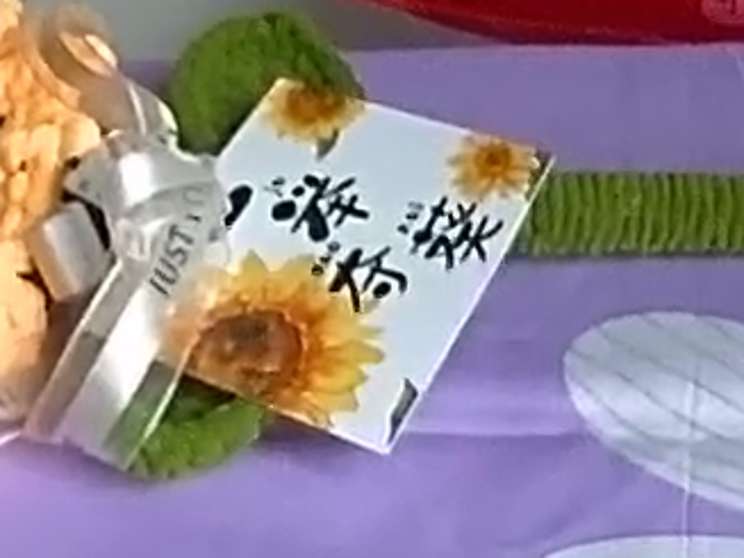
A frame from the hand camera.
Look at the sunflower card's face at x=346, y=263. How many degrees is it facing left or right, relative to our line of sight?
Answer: 5 deg left
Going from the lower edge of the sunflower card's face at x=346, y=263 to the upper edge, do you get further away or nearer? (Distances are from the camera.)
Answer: further away
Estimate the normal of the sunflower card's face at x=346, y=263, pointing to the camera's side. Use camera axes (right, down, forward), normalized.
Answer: (-0.05, -0.65, -0.76)
